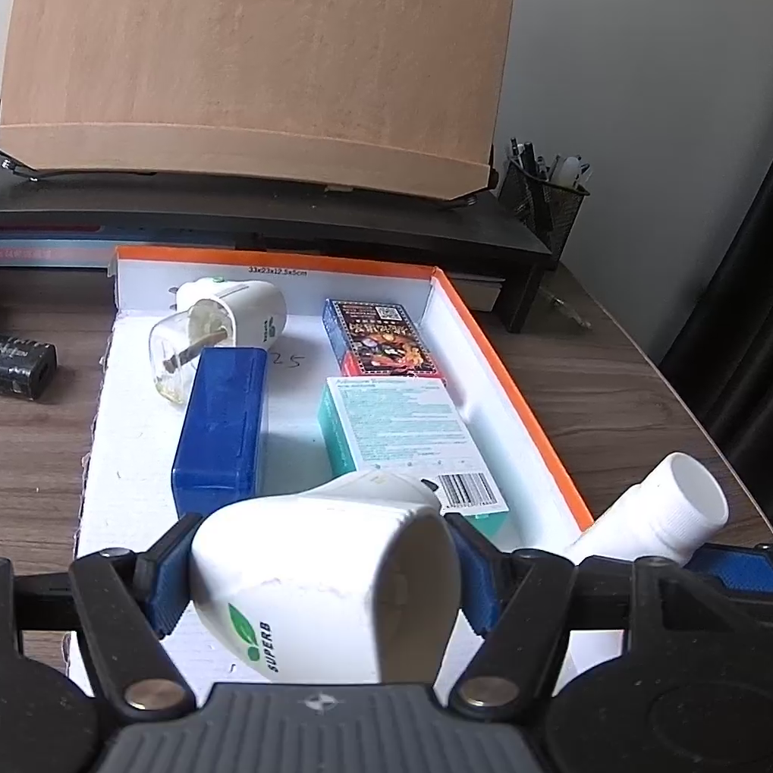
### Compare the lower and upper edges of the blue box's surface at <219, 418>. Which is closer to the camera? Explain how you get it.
Normal (right, down, forward): [0.14, -0.77, -0.62]
Result: The lower edge

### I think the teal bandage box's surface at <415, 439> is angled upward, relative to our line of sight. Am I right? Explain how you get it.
Normal (right, down, forward): [0.24, -0.76, -0.60]
Result: Yes

